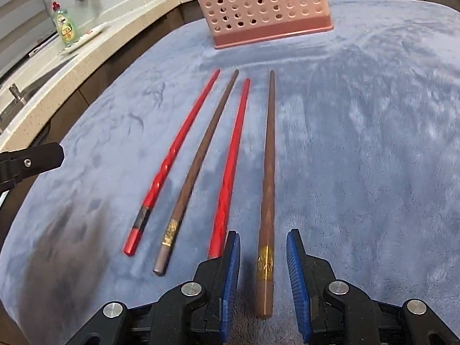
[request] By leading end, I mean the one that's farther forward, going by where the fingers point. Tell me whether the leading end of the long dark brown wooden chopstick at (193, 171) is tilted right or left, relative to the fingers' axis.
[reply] Right
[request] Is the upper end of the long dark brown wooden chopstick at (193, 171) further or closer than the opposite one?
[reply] Further
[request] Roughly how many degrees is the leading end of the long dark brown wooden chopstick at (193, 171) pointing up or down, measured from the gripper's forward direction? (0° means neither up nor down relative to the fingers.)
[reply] Up by 36°
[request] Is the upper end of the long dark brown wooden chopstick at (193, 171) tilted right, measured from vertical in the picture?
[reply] Yes
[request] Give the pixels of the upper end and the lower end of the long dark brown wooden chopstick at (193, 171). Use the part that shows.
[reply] (237, 69) and (157, 275)
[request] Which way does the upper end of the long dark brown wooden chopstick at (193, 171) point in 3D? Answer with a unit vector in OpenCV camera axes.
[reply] (0.22, -0.76, 0.61)
